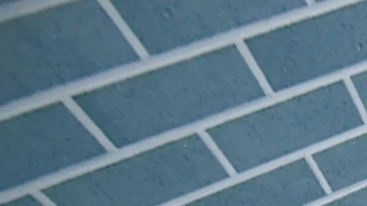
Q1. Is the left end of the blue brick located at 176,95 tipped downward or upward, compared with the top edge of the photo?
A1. down

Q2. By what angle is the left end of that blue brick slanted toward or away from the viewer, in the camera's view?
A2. away by 7 degrees

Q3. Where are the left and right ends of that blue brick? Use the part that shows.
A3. 96,124 and 249,69

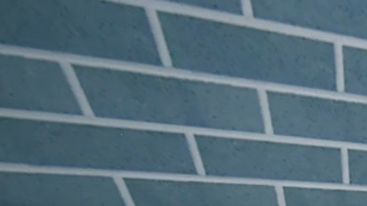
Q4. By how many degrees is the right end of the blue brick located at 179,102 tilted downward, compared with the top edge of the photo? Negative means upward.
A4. 7

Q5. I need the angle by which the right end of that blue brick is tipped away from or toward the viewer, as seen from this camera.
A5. toward by 7 degrees

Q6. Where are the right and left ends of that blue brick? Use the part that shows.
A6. 261,113 and 82,89

